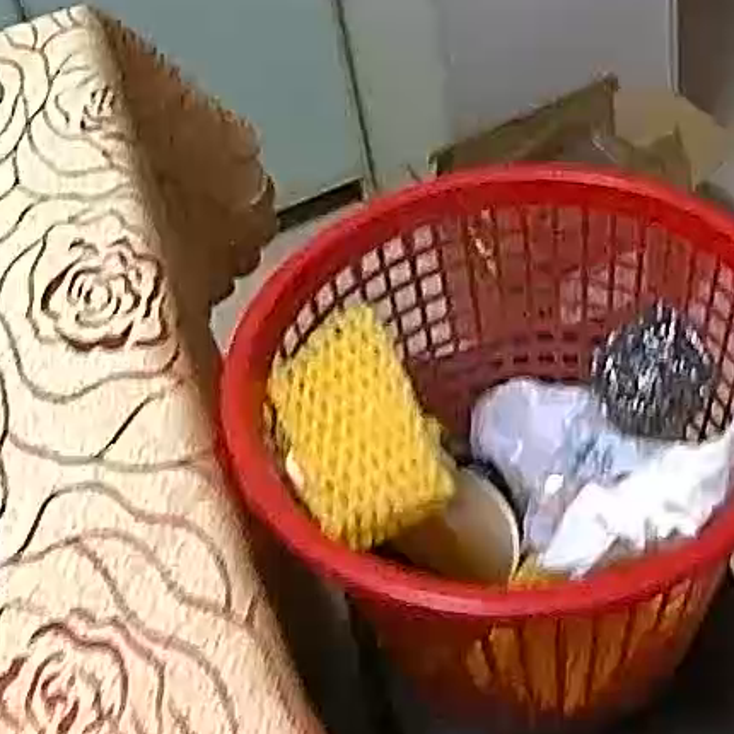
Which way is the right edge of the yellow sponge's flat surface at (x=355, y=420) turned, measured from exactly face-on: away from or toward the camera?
toward the camera

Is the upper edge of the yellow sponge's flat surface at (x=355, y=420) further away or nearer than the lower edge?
further away

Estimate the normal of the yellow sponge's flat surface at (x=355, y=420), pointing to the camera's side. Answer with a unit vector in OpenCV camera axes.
x=-0.39, y=-0.37, z=-0.84

